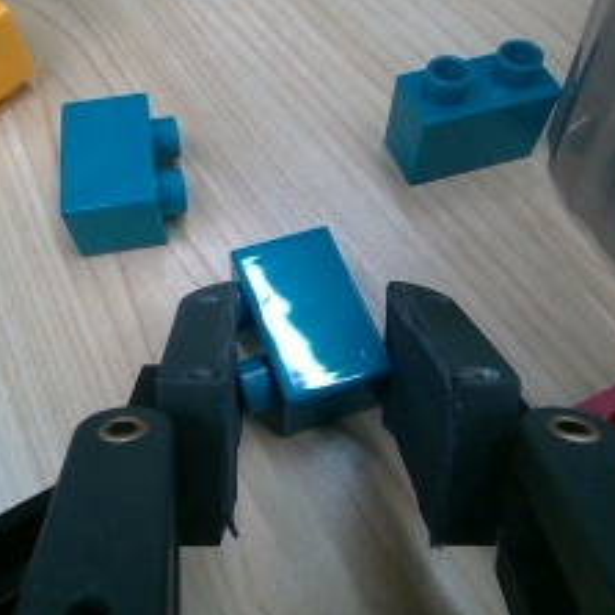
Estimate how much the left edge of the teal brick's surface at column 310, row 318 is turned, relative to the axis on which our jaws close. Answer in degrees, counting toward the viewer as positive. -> -2
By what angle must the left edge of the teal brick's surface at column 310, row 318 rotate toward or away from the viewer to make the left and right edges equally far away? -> Turn it away from the viewer by 3°
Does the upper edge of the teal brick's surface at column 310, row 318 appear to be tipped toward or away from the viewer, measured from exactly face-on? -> Away
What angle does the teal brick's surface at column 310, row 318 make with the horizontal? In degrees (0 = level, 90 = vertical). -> 3°
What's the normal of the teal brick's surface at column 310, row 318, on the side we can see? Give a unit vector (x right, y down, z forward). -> [0.04, -0.53, -0.84]
